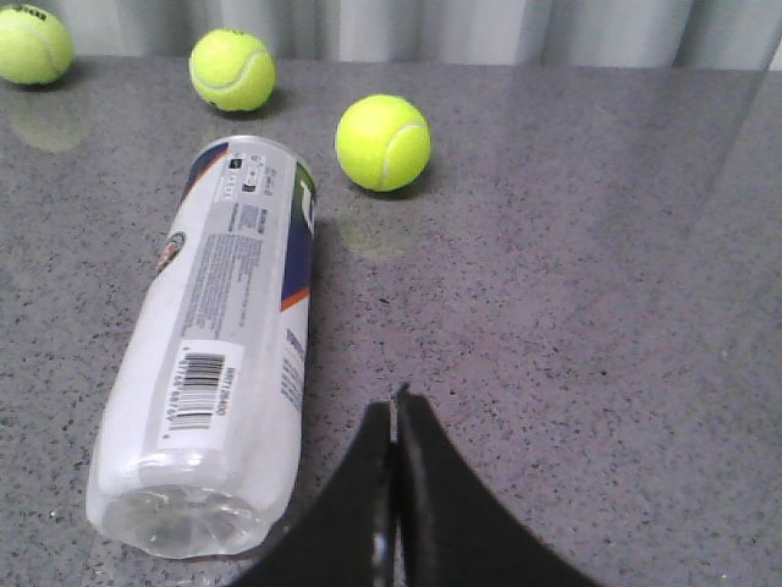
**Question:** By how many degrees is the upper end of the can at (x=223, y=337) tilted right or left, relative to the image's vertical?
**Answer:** right by 11 deg

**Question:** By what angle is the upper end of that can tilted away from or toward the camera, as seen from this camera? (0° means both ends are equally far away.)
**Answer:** away by 43 deg

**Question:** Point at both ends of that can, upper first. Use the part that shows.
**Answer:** (x=261, y=137) and (x=178, y=558)

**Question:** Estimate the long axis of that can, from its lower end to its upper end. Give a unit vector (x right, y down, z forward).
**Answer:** x=-0.04, y=-0.73, z=0.68

